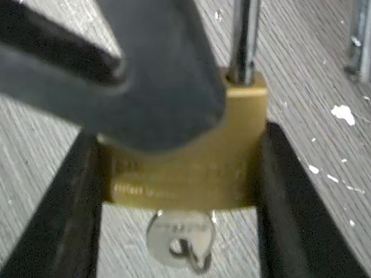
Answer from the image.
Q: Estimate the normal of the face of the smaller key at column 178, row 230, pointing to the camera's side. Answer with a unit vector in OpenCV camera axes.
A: (0.05, 0.65, -0.76)
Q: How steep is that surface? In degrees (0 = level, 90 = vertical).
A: 22°.
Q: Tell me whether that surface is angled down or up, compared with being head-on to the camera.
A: Down.
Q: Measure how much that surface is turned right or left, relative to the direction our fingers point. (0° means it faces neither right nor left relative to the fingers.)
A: 2° right.
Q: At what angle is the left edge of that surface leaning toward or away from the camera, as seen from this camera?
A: 4° toward the camera.
